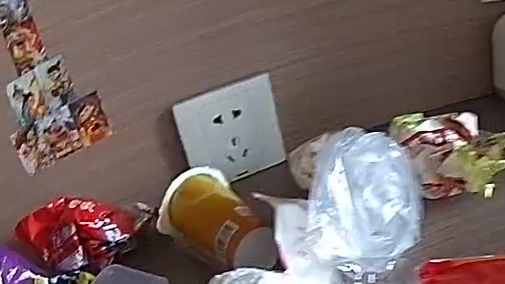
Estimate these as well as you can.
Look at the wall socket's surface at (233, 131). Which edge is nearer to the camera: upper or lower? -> upper
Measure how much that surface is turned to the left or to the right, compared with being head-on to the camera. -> right by 12°
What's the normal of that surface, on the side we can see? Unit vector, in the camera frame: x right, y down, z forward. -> x=0.24, y=0.30, z=-0.93
